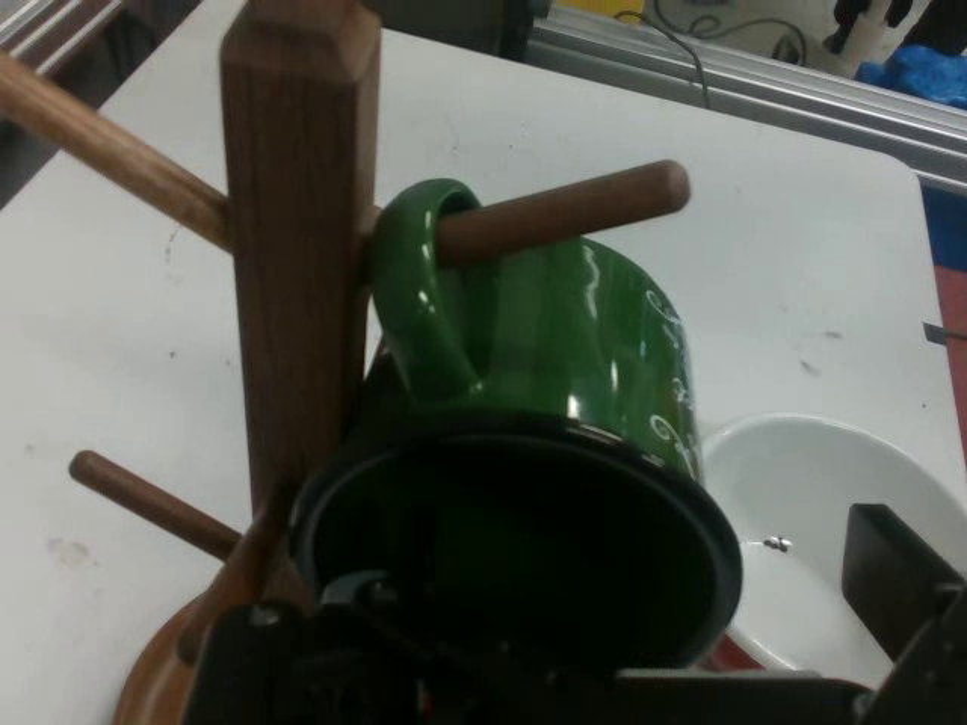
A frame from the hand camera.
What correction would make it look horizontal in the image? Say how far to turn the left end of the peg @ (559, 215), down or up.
turn it 14° up
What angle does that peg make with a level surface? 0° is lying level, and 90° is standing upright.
32°
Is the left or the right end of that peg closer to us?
the right end
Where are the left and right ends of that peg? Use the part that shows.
(435, 246) and (689, 182)
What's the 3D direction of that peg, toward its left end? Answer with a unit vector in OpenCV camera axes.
[-0.90, 0.17, 0.39]
